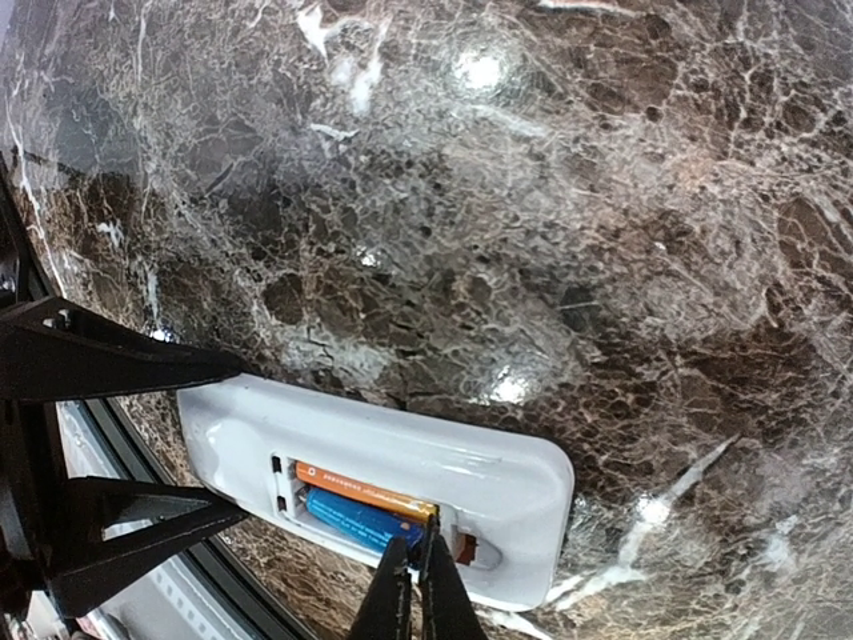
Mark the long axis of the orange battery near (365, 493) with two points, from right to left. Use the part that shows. (437, 515) and (294, 469)
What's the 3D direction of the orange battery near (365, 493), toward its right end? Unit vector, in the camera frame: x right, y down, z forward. [0.90, 0.10, -0.42]
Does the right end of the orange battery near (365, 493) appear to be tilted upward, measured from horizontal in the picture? no
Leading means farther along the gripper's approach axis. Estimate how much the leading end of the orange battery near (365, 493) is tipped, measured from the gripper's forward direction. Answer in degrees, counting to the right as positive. -64
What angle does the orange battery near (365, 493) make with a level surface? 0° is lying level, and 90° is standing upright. 0°
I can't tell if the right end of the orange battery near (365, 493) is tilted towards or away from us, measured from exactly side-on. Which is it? towards us
